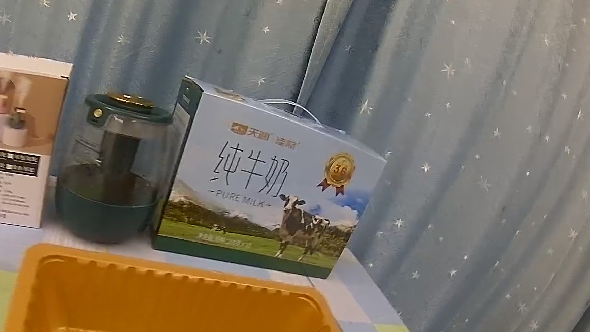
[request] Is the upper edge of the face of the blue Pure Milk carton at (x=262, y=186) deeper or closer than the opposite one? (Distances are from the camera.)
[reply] Closer.
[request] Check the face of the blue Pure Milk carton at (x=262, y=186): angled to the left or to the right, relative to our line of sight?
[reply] Right.
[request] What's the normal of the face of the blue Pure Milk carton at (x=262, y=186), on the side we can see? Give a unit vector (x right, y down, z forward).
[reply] [0.41, 0.33, -0.85]
